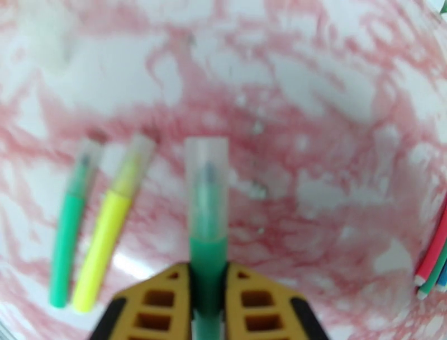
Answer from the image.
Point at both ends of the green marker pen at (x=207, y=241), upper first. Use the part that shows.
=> (x=206, y=137) and (x=209, y=339)
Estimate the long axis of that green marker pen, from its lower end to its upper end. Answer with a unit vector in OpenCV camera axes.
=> [-0.01, -1.00, -0.03]
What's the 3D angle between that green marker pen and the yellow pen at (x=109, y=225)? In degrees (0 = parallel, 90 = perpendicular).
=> 26°.
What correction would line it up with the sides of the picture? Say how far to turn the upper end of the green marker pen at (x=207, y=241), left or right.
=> Turn it 1° right.
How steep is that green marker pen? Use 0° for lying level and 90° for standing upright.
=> 5°.
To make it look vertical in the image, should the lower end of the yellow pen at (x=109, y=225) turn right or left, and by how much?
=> Turn it 21° right.
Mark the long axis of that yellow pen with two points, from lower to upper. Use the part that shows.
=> (x=81, y=312) and (x=147, y=137)
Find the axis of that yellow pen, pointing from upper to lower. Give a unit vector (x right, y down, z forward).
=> [-0.40, 0.91, -0.11]
